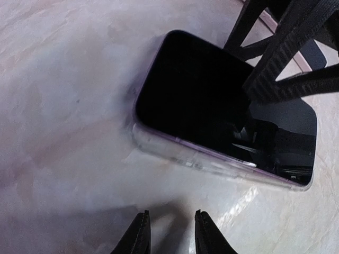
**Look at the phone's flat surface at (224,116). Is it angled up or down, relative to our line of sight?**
up

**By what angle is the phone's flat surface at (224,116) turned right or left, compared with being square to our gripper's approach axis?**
right by 19 deg

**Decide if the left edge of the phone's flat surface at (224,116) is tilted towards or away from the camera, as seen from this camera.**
towards the camera

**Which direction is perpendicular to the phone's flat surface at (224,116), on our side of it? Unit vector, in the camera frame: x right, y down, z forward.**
[0.26, -0.20, -0.95]

